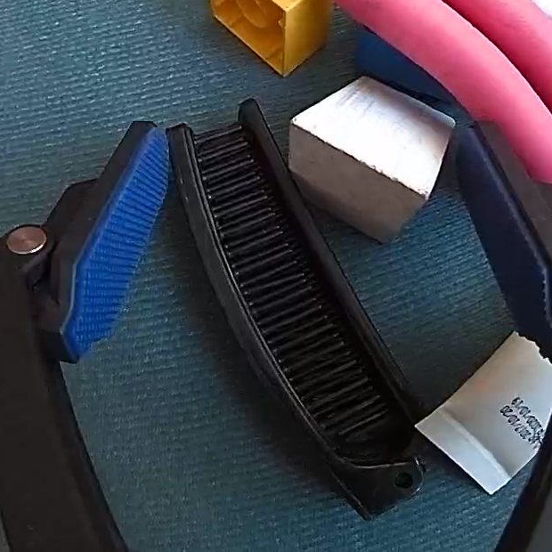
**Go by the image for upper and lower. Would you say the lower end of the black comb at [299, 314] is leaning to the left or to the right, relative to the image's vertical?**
right

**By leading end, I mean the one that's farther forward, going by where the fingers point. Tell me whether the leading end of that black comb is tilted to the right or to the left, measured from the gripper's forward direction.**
left

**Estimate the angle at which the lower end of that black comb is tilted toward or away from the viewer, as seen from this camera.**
toward by 7°

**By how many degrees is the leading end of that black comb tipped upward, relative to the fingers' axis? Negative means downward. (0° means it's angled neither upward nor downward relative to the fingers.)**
34

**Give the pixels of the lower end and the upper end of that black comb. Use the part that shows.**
[410, 499] and [203, 115]

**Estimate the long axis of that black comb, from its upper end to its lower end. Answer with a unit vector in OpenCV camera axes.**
[0.42, 0.89, -0.19]

